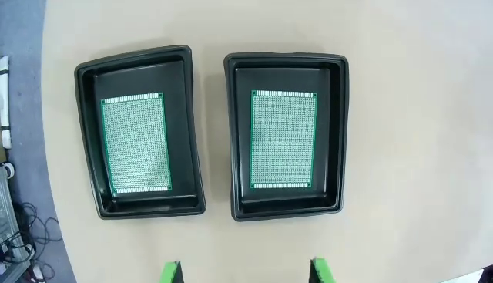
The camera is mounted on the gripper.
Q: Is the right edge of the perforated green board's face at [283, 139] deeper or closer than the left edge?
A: deeper
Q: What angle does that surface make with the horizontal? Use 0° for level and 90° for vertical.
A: 1 deg
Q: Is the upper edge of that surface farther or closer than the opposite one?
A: closer
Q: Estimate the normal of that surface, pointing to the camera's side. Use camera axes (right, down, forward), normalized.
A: [0.07, 0.18, -0.98]
